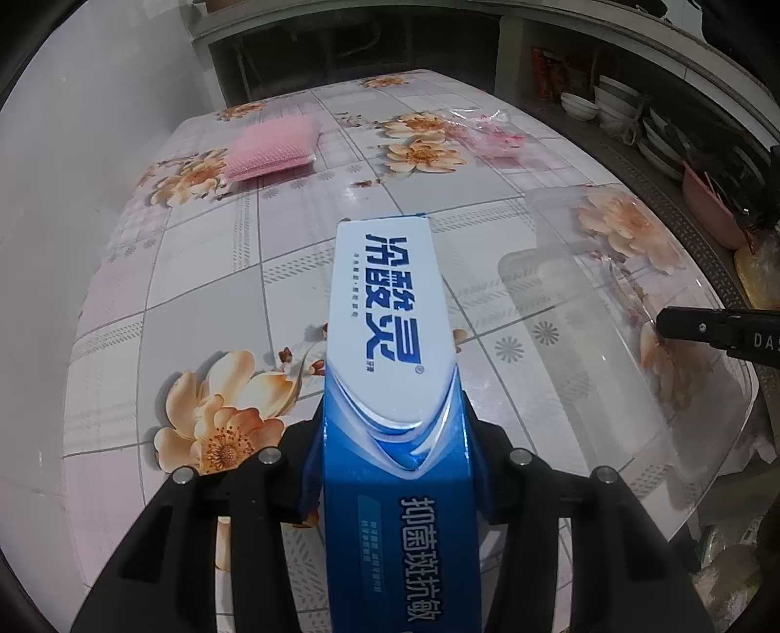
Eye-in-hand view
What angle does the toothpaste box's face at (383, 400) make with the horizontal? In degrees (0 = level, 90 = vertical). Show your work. Normal (right, down, forward): [-0.01, -0.54, -0.84]
Up: [-0.04, -0.54, -0.84]
Result: 2°.
